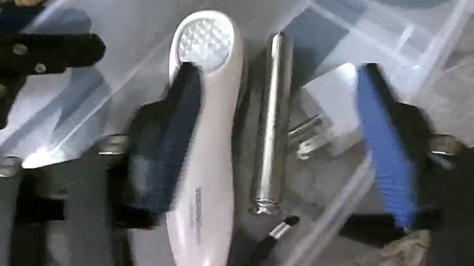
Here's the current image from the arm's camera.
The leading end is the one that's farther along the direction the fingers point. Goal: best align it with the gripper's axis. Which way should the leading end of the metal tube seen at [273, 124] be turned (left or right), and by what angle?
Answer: turn it 5 degrees left
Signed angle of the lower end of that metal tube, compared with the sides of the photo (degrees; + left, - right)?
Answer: 5
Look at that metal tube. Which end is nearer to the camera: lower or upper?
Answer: lower
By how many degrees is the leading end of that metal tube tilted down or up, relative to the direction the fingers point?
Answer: 36 degrees up
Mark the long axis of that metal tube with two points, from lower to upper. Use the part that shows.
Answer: [265, 215] and [281, 32]
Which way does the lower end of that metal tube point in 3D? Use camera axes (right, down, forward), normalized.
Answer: x=-0.12, y=0.96, z=-0.26
